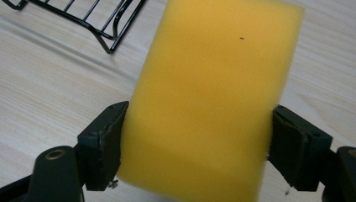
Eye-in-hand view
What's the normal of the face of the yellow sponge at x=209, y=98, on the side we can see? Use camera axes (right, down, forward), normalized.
(0.00, -0.12, -0.99)
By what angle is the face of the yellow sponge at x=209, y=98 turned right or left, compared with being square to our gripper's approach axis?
1 degree left
